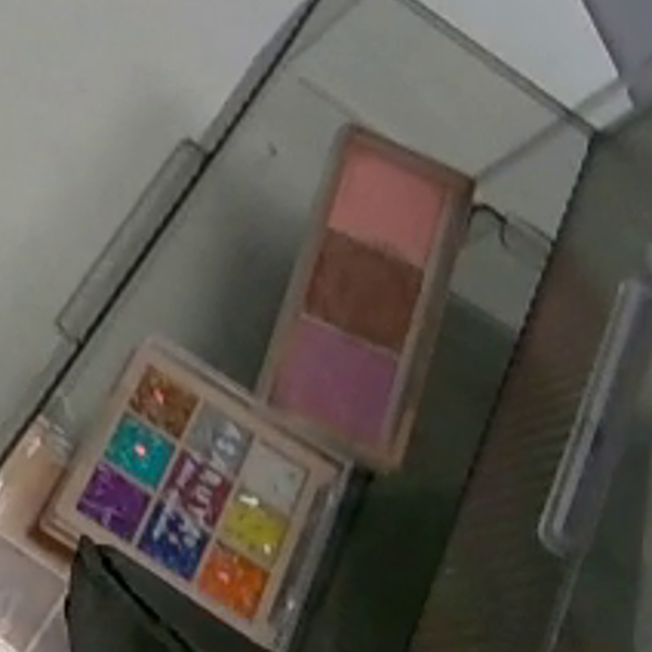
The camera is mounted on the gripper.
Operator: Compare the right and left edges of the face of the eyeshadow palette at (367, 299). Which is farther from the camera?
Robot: the right edge
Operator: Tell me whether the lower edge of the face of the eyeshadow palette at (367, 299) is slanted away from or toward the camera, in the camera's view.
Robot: toward the camera
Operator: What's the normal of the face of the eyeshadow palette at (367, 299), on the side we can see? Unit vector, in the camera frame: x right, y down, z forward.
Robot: (0.47, -0.35, -0.81)
